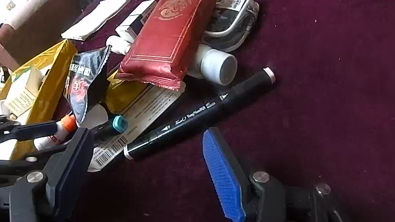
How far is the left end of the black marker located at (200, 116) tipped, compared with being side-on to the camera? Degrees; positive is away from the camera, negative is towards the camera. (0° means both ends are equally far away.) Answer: 5
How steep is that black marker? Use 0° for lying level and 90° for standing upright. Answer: 1°
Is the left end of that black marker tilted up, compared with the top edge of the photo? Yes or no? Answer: No
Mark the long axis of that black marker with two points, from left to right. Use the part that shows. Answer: (124, 155) and (274, 73)
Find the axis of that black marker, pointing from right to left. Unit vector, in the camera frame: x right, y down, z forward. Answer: (-0.88, 0.48, 0.07)
